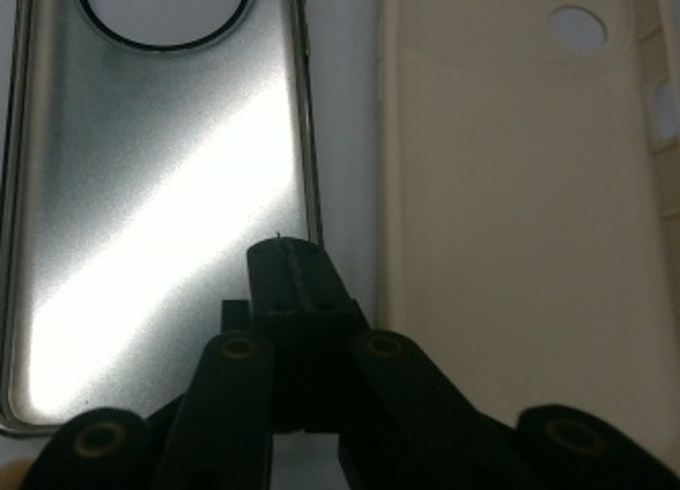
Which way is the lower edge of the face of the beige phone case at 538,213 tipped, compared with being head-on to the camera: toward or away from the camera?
Toward the camera
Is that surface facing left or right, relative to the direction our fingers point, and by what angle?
2 degrees right
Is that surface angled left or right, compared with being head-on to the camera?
Right
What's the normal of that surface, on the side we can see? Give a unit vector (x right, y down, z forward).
x=0.23, y=-0.26, z=-0.94
